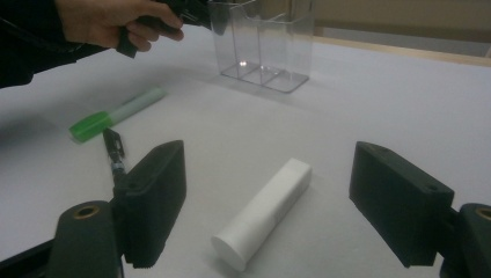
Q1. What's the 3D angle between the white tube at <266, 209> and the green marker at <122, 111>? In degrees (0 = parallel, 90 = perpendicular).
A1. 2°.

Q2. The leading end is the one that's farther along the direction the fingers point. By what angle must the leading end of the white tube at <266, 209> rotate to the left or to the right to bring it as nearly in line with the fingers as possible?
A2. Turn it 41° to the left.

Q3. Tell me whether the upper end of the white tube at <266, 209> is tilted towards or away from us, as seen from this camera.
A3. Away from us.

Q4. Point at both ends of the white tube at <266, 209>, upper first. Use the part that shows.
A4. <306, 163> and <222, 258>

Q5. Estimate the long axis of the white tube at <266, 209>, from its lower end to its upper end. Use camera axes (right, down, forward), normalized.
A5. x=0.63, y=-0.48, z=0.61

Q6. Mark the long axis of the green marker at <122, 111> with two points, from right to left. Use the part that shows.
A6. <165, 90> and <73, 135>

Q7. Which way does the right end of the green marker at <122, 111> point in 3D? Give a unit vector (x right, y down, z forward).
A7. x=0.63, y=-0.51, z=0.59

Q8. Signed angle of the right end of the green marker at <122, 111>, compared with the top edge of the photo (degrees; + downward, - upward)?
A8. -26

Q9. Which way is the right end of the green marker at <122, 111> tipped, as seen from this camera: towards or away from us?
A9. Away from us.

